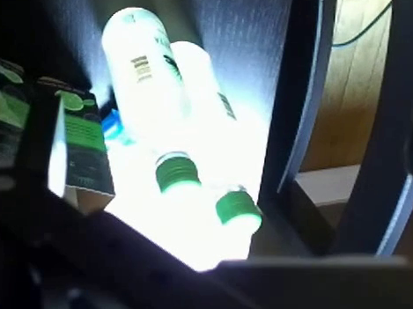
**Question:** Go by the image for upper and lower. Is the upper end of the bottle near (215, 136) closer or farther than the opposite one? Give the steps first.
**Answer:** Ends: upper (189, 38); lower (242, 239)
Axis, lower to upper (right, down, forward): (-0.18, -0.78, 0.60)
Result: farther

